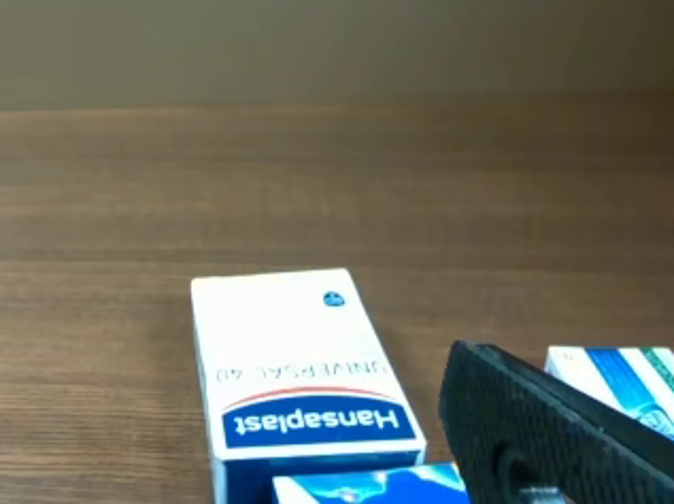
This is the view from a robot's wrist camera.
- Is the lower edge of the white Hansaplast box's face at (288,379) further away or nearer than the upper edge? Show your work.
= Normal (right, down, forward): x=0.08, y=-0.80, z=-0.59
Result: nearer
